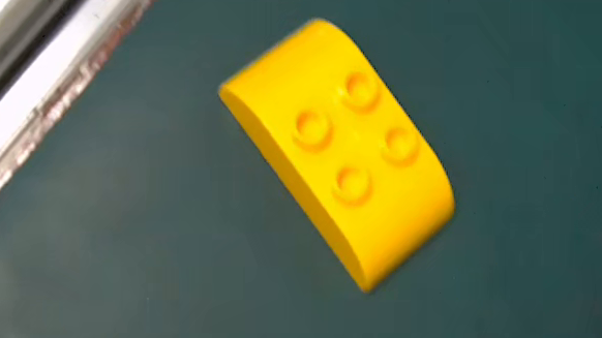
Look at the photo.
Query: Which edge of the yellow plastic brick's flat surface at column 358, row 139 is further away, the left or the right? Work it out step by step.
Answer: Normal (right, down, forward): x=0.16, y=-0.27, z=-0.95
Result: Right.
